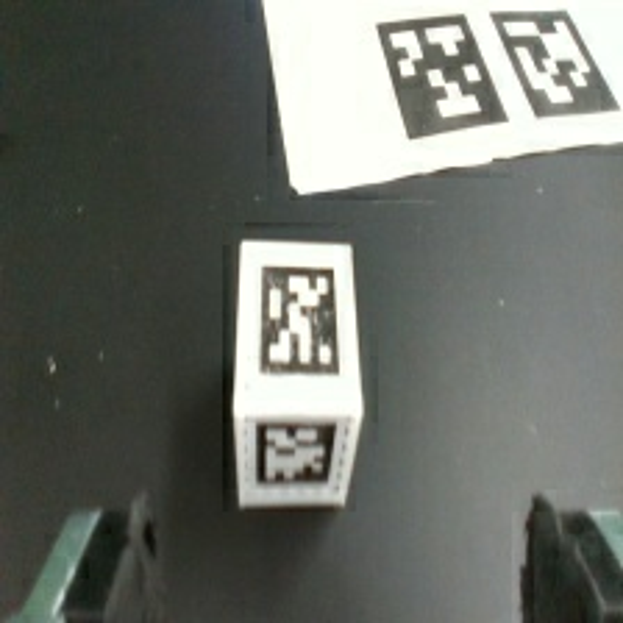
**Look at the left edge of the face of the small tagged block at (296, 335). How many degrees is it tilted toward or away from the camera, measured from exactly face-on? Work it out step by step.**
Normal (right, down, forward): (0.08, -0.62, -0.78)
Result: 3 deg toward

